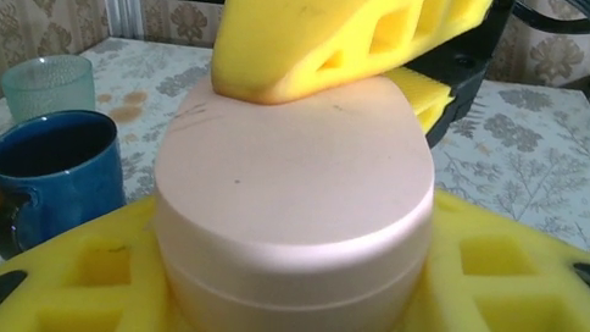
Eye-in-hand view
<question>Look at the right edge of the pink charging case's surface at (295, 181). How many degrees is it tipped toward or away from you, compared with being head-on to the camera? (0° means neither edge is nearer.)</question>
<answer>away from me by 3°</answer>
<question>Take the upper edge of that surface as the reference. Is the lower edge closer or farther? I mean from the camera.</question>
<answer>closer</answer>
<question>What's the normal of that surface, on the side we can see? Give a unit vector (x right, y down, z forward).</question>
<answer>x=0.03, y=-0.76, z=-0.65</answer>
